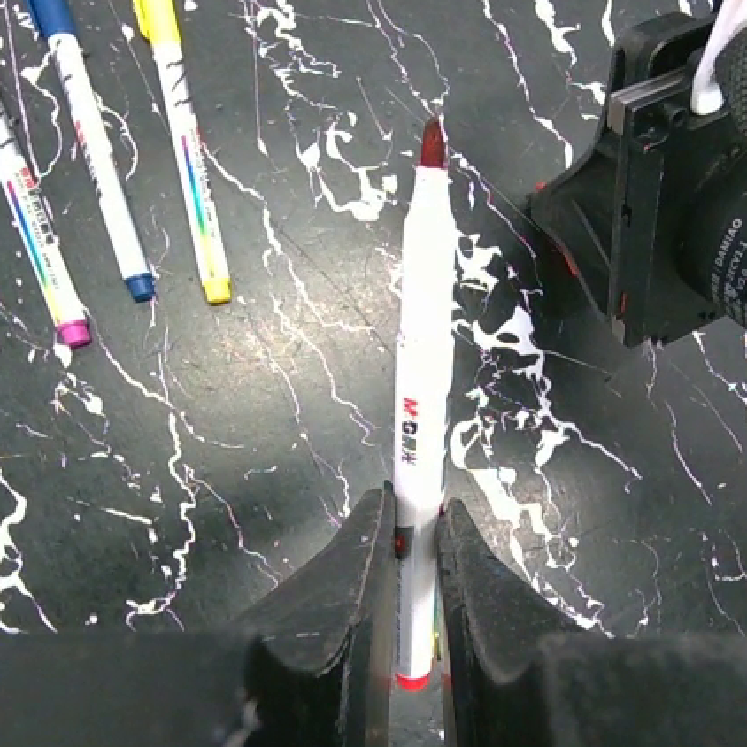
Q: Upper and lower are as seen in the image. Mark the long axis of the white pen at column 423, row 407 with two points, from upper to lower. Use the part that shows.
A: column 434, row 121 and column 412, row 689
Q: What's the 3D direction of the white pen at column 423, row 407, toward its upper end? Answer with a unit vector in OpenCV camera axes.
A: [-0.01, -0.86, -0.52]
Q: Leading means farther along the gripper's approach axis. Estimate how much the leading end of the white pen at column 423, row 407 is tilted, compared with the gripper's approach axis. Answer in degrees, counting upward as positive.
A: 75
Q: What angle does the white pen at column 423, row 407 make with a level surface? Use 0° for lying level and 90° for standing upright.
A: 35 degrees
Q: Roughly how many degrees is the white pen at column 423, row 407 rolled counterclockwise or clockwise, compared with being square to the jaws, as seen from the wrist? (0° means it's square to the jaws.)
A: 2 degrees clockwise
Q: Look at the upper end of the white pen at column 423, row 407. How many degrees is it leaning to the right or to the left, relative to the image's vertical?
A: 2 degrees to the right
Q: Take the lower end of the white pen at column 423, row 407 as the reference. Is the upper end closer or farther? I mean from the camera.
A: Closer
